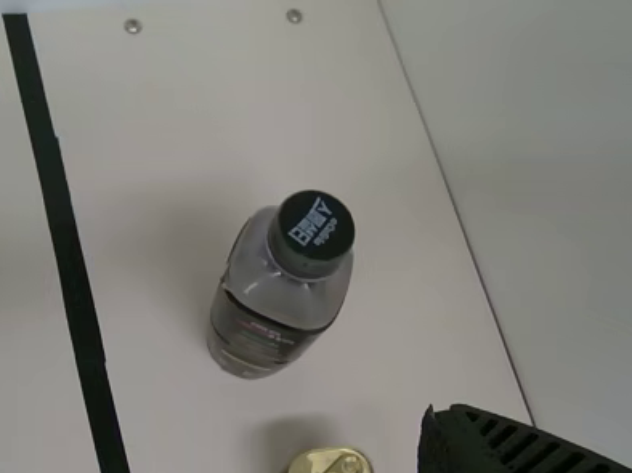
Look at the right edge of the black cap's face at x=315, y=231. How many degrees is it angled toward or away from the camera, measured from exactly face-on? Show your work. Normal (right, down, forward): x=0.28, y=-0.47, z=-0.84
Result: away by 19°
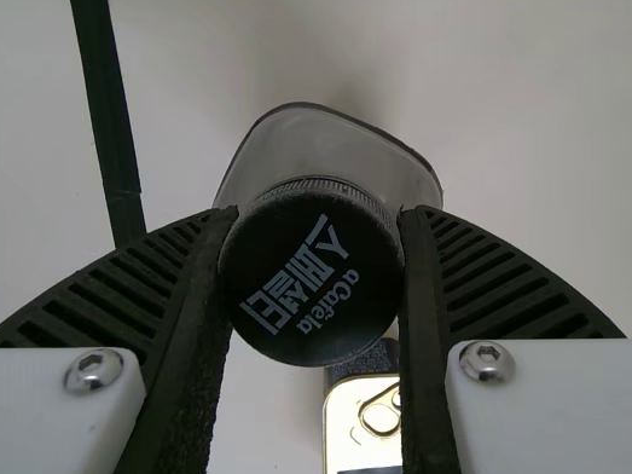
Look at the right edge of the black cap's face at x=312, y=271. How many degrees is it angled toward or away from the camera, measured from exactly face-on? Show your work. Normal (right, down, forward): x=-0.07, y=0.30, z=-0.95
Result: toward by 5°
